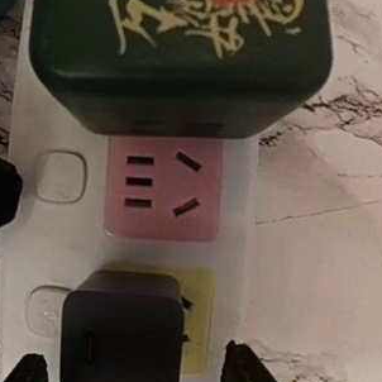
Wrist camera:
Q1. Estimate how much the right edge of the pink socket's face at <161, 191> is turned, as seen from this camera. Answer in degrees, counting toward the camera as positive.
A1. -1

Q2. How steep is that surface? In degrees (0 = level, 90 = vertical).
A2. 1°

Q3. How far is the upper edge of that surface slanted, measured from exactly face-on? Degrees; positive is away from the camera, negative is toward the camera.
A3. 1

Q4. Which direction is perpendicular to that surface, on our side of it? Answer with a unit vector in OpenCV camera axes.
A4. x=0.08, y=-0.01, z=-1.00

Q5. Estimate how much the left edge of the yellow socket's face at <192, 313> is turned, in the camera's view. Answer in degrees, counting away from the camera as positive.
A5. -5

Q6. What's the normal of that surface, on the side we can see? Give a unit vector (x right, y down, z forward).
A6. x=0.07, y=-0.02, z=-1.00

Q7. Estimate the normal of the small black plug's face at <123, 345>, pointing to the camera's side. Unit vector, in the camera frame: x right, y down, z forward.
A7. x=0.04, y=-0.05, z=-1.00

